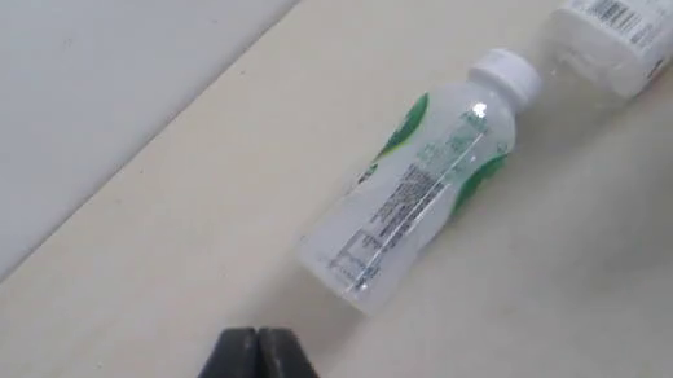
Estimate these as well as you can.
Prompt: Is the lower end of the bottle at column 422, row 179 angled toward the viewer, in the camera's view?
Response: Yes

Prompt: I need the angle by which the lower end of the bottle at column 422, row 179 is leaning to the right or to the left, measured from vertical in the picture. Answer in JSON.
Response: {"direction": "left", "degrees": 40}

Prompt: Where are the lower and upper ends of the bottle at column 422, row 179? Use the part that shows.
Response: column 331, row 288 and column 522, row 58

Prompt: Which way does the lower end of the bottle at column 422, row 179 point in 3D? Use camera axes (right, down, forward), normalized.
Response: [-0.63, 0.77, -0.09]

